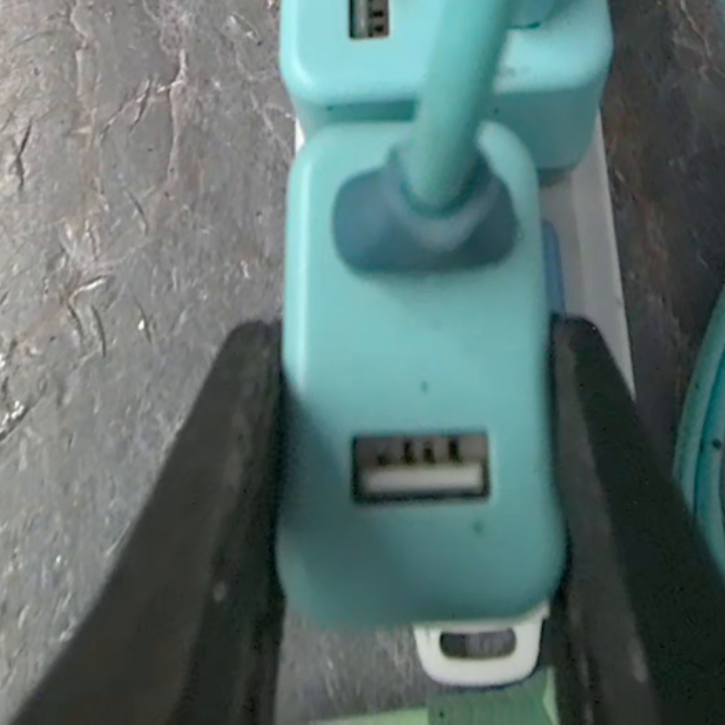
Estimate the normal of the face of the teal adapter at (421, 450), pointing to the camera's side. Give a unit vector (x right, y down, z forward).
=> x=-0.07, y=0.13, z=-0.99
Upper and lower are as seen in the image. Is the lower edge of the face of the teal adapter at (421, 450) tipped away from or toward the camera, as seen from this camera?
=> Away.
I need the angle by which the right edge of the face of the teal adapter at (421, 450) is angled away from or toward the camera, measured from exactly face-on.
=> 1 degree toward.
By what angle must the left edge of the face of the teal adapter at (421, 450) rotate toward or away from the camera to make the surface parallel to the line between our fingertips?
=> Turn it 1 degree toward the camera.
